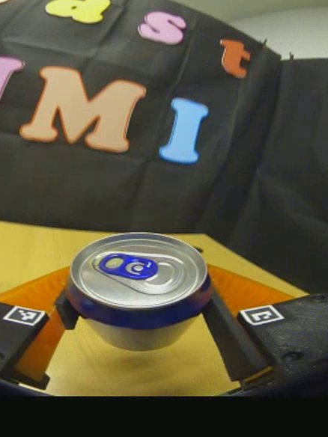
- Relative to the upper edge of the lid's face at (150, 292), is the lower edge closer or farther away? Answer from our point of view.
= closer
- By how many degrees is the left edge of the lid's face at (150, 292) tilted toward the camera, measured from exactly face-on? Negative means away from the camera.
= 1
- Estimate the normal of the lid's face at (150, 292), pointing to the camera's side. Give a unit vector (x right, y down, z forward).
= [0.05, -0.78, -0.62]
